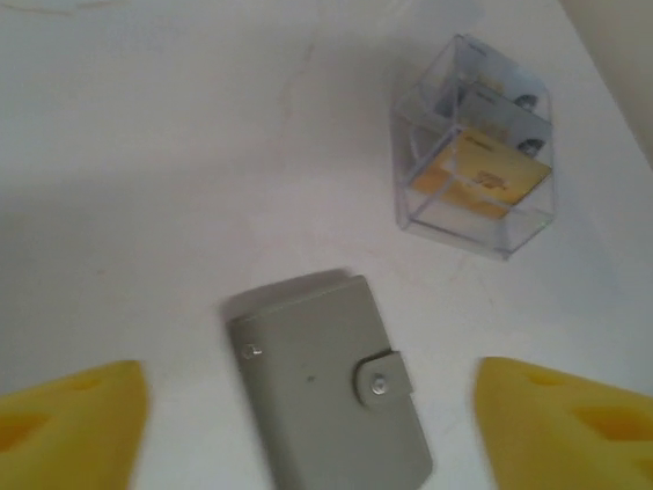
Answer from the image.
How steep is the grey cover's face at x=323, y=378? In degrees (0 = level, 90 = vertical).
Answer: 8°.
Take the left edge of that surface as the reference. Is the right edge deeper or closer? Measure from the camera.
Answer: Deeper.
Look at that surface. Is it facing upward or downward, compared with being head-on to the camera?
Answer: Up.
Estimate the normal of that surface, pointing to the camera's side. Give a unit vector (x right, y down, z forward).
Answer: [0.46, -0.40, -0.79]
